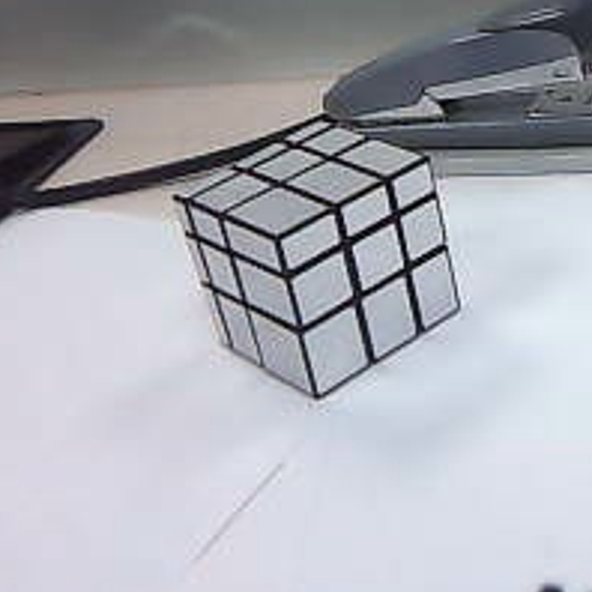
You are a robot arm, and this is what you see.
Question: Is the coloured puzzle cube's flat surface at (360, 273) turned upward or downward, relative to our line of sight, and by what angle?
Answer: 20 degrees downward

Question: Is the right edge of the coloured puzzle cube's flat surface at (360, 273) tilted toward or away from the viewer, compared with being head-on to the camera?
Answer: away from the viewer

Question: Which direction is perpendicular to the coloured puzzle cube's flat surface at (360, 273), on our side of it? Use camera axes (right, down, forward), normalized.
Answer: (0.54, 0.29, -0.79)

